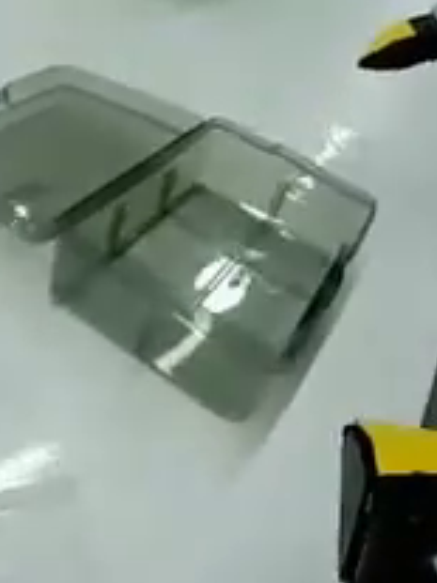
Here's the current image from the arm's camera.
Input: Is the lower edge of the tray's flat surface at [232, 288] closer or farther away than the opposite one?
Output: closer
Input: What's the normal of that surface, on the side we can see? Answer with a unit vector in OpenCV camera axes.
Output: x=0.32, y=-0.70, z=-0.64
